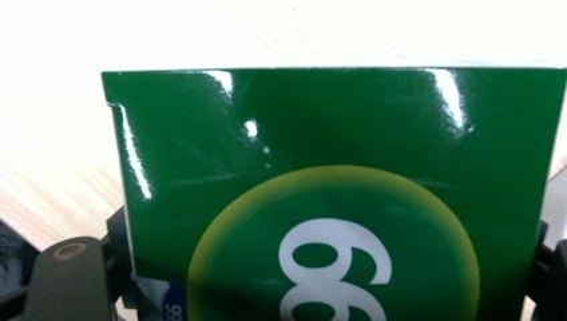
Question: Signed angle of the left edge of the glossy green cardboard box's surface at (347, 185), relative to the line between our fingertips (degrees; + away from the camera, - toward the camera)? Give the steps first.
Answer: Normal (right, down, forward): x=-0.03, y=0.20, z=-0.98
Line between the fingertips: x=1.00, y=0.01, z=0.01
Result: 2

